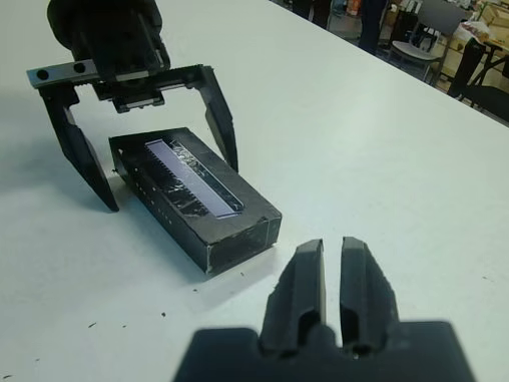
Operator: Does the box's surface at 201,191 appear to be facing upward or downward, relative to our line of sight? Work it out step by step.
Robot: Normal (right, down, forward): (0.06, -0.78, -0.62)
Result: up
